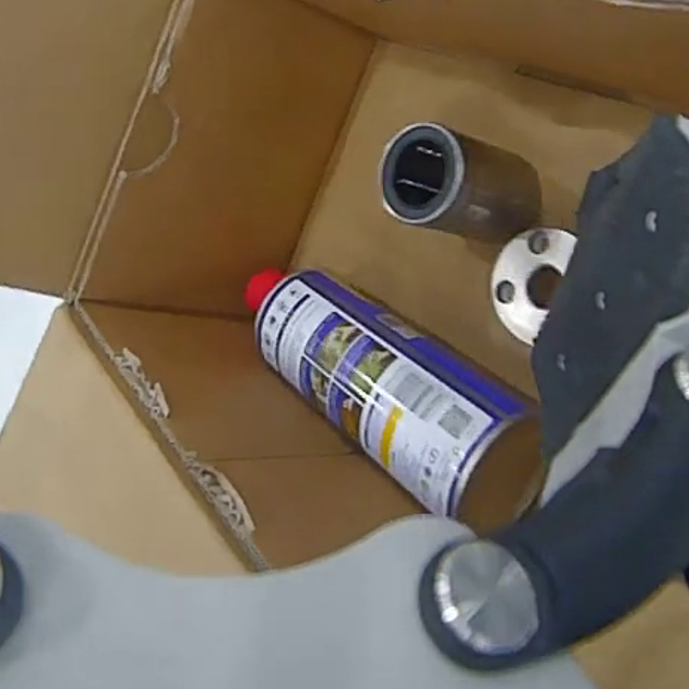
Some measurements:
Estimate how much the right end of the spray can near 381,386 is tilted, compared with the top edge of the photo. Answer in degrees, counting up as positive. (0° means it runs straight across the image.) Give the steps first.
Ends: right 532,502; left 249,283
Result: -38
